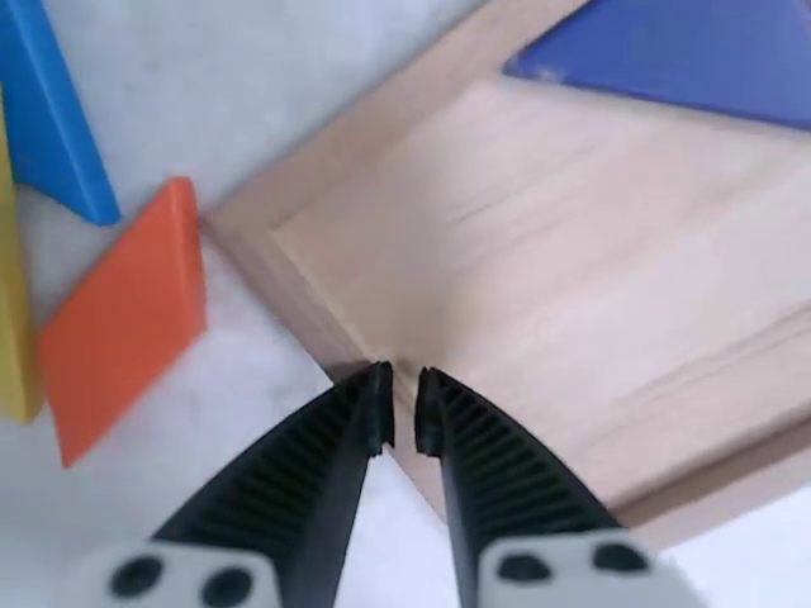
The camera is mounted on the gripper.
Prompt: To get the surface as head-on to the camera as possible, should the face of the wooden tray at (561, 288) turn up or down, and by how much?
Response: turn it up by 19 deg

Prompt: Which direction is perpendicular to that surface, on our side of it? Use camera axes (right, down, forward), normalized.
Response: [-0.03, 0.35, -0.94]

